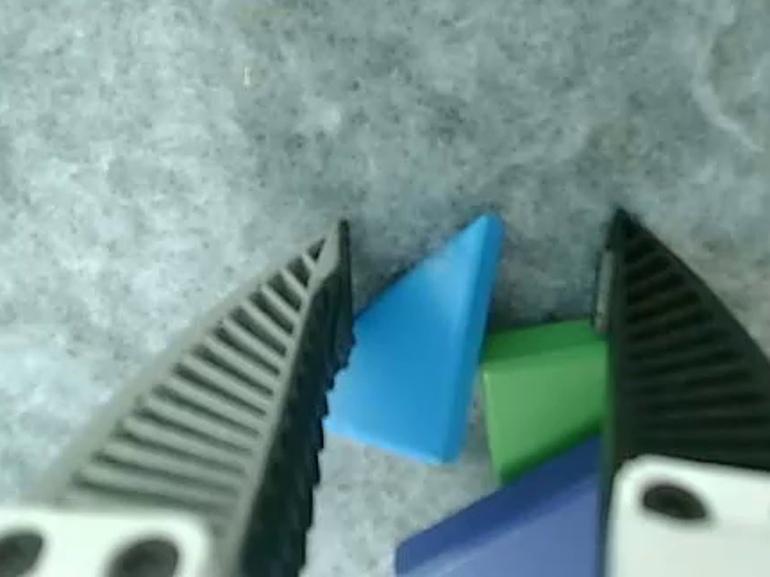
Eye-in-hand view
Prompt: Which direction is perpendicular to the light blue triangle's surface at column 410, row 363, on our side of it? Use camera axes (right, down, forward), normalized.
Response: (-0.39, 0.24, -0.89)

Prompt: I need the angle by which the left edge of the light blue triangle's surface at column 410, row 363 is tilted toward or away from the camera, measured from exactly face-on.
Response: away by 22°

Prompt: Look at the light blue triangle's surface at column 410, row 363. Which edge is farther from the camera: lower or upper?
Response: lower

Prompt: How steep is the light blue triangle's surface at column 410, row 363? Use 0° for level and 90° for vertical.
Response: 23°

